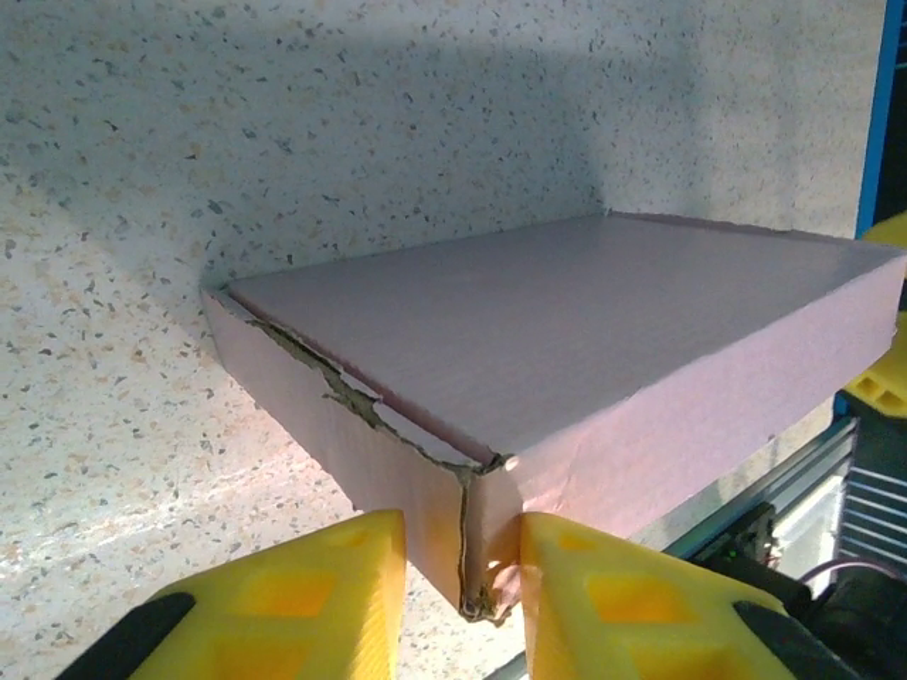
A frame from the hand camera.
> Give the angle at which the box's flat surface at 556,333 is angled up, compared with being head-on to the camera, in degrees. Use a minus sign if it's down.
68
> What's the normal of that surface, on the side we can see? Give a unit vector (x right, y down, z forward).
(-0.04, -0.92, -0.38)
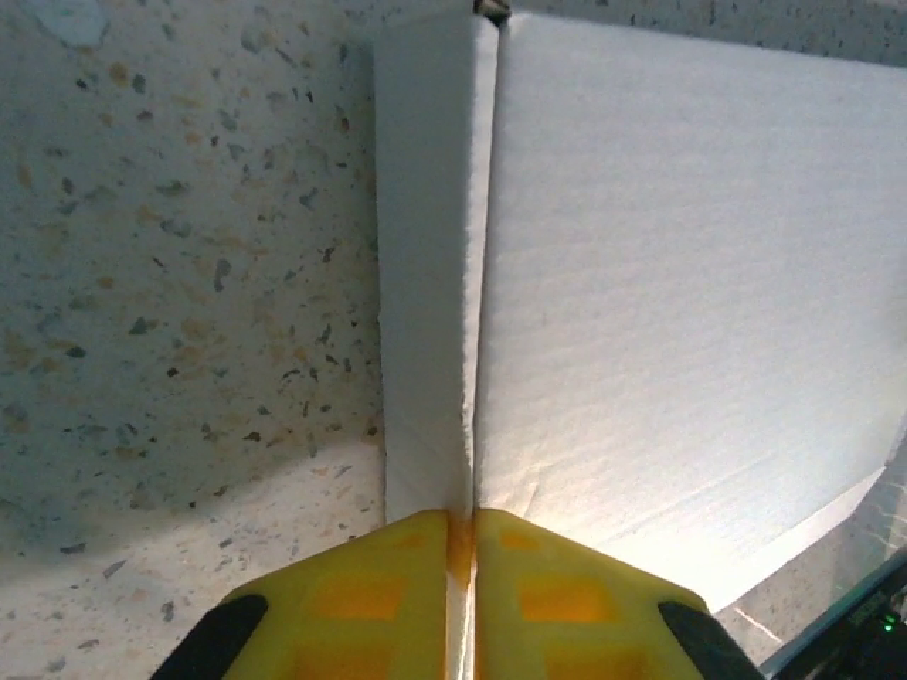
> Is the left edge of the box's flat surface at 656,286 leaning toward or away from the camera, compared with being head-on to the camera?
toward the camera
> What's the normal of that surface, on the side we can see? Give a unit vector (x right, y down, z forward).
(0.54, 0.35, -0.77)
